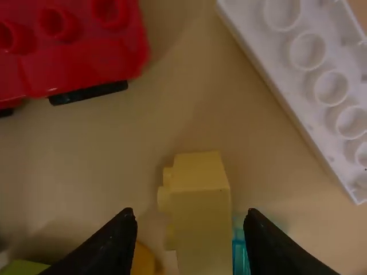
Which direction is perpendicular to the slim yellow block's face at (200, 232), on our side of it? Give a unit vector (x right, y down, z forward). [-0.06, 0.25, -0.97]
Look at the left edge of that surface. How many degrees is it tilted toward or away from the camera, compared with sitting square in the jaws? away by 2 deg
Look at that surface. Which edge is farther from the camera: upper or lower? lower
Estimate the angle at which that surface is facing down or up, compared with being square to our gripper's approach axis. up by 11 deg
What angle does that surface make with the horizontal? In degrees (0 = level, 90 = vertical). 2 deg
